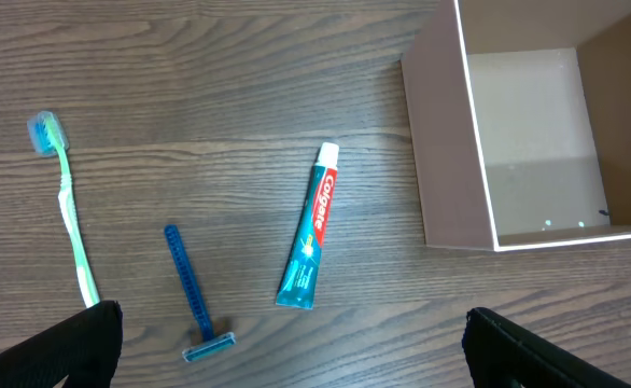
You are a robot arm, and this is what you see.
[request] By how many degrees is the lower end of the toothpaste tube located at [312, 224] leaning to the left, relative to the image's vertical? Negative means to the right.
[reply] 13
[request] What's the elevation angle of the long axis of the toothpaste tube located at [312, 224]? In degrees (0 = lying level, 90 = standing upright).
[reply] 5°.
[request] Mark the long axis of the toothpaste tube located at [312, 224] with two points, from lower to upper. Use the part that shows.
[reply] [292, 308] and [331, 143]
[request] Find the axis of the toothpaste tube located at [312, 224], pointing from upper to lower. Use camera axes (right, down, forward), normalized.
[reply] [-0.23, 0.97, -0.05]
